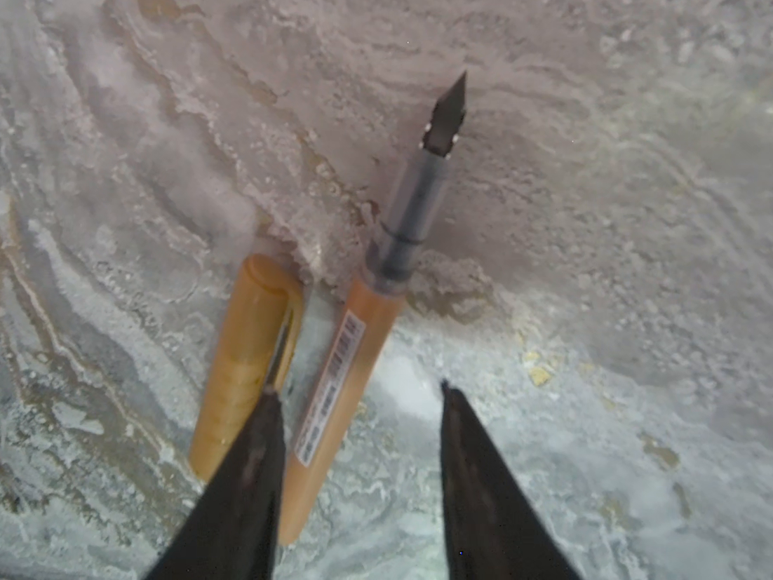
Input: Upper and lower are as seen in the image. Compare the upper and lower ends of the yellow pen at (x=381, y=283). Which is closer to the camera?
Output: Upper.
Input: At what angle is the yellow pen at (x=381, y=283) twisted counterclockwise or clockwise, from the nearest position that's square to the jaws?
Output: Clockwise by 20 deg.
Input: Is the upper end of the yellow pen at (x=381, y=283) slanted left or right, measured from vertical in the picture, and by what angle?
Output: Right by 22 deg.
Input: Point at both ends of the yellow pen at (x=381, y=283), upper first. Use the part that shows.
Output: (x=466, y=73) and (x=276, y=541)
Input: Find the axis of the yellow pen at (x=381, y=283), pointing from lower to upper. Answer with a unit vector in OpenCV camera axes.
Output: (0.36, -0.78, -0.51)
